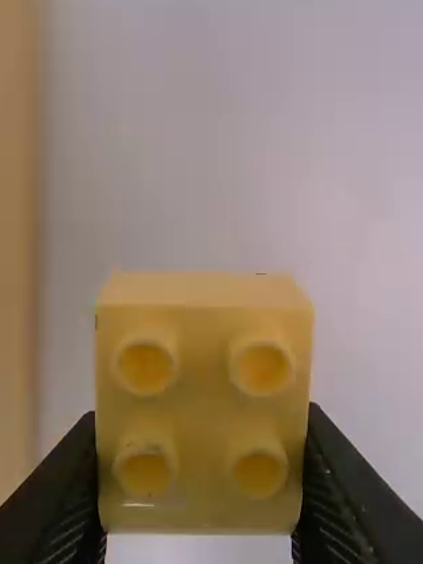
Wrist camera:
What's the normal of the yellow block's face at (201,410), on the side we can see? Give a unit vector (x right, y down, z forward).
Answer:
[0.05, 0.12, -0.99]
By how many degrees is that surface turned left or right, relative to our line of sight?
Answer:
right by 2°
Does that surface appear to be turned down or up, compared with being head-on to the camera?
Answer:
down
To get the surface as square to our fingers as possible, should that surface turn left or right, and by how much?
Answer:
turn it left by 2°
